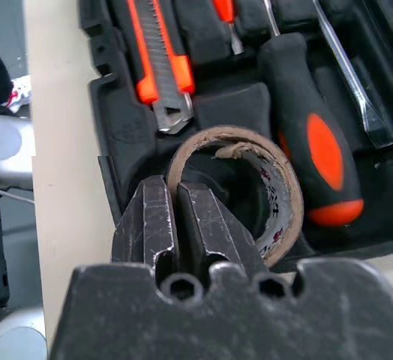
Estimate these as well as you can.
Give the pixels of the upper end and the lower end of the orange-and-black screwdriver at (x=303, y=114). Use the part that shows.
(x=260, y=2) and (x=345, y=225)
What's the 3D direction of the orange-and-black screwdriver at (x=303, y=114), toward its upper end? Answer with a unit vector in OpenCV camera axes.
[-0.22, -0.94, 0.28]
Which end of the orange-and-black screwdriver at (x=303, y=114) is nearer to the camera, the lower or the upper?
The lower end
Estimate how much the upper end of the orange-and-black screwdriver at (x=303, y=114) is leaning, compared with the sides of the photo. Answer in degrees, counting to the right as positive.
-21
